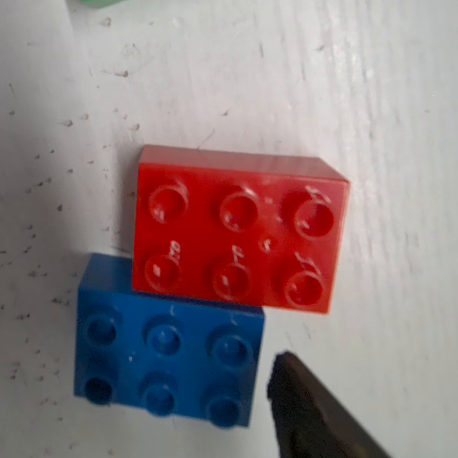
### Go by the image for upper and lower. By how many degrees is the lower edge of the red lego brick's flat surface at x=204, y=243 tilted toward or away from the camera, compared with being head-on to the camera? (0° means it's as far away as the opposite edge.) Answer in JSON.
{"direction": "away", "degrees": 23}

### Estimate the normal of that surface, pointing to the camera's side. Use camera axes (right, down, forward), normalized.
(0.07, 0.36, -0.93)

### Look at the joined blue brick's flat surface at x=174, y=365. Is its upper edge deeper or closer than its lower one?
closer

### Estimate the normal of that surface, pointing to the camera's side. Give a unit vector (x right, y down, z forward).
(0.09, 0.38, -0.92)

